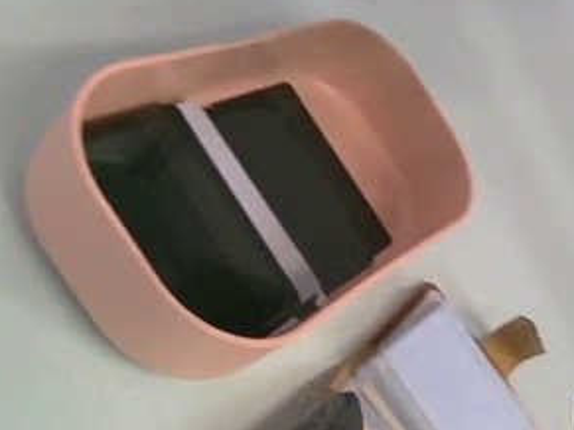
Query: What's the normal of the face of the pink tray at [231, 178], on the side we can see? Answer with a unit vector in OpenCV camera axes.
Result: [0.66, -0.44, -0.60]
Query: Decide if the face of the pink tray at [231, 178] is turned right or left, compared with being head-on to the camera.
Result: Right
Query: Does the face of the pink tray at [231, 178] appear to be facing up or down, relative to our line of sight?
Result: Up
